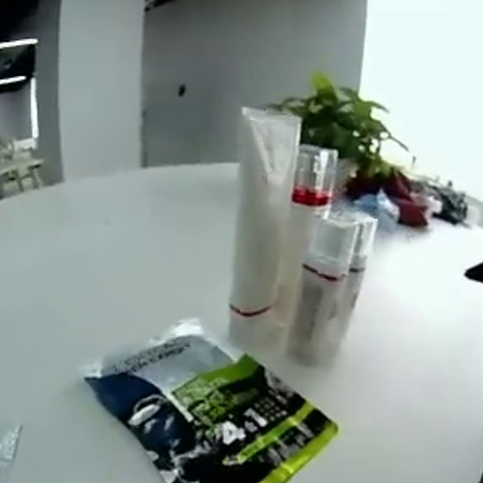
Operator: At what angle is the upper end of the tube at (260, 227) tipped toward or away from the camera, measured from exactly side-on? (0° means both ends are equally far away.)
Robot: Toward the camera by 19°
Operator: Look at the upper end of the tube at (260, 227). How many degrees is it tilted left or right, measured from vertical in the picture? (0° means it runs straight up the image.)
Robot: Right by 4°
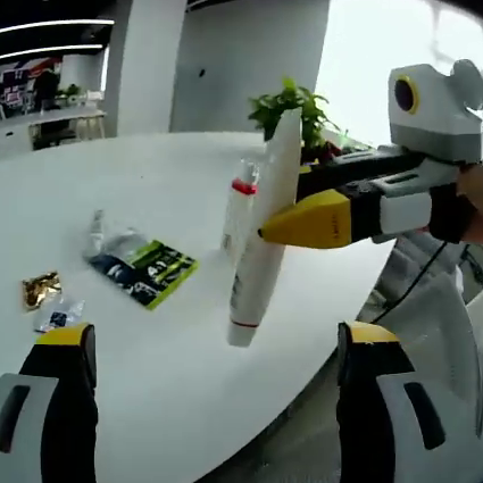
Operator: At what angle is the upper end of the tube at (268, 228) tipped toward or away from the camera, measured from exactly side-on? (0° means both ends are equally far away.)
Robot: Toward the camera by 34°
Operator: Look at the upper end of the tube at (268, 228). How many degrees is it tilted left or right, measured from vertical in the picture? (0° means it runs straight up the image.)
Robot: Right by 13°
